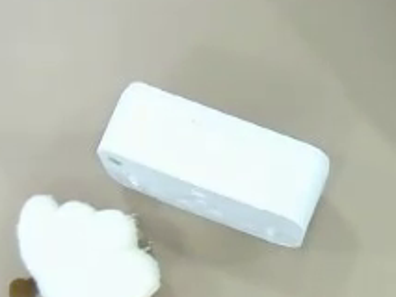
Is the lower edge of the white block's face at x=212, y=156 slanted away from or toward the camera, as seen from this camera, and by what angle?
Toward by 21°

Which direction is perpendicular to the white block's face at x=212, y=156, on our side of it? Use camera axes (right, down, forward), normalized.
[-0.07, -0.36, -0.93]

